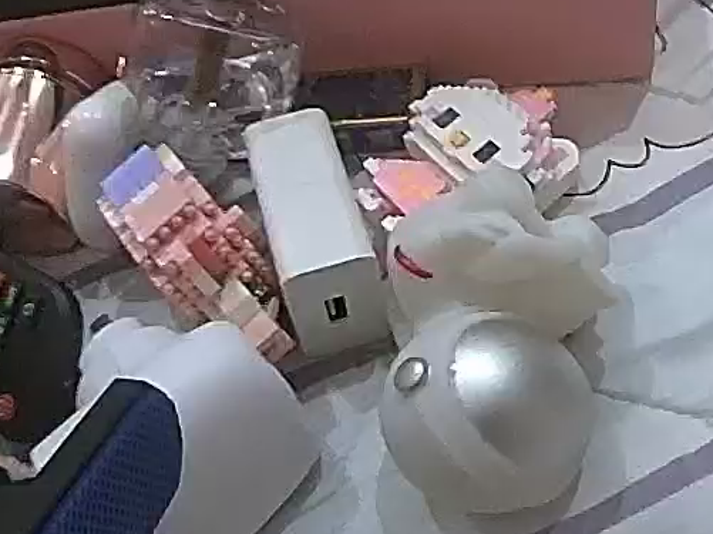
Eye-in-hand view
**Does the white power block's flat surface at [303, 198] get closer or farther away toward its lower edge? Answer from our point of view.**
Closer.

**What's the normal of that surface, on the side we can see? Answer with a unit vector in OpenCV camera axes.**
[-0.16, -0.51, -0.84]

